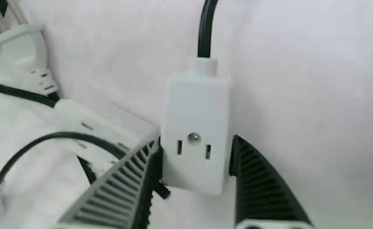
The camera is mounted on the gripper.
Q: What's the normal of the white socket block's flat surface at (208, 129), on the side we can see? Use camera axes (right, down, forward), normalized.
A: [-0.23, 0.22, -0.95]
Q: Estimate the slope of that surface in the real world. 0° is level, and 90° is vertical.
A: 7°.
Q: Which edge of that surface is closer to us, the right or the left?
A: The right edge.
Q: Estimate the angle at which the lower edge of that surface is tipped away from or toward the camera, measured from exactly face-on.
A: 16° away from the camera.
